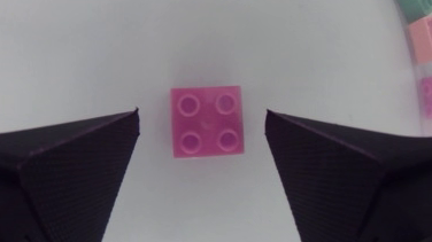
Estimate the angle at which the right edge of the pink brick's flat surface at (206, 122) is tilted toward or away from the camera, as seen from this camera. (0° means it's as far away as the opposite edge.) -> Away by 3°.
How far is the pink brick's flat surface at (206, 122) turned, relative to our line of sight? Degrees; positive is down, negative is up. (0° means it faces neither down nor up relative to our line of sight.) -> 3
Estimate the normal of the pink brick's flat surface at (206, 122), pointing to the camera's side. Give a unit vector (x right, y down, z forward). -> [0.09, 0.04, -0.99]
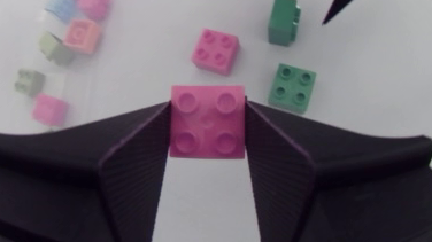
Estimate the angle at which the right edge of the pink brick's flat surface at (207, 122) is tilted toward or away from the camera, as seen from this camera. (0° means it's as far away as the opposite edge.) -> Toward by 2°.
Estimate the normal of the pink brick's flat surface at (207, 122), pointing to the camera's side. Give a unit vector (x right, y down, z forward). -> [0.00, 0.01, -1.00]
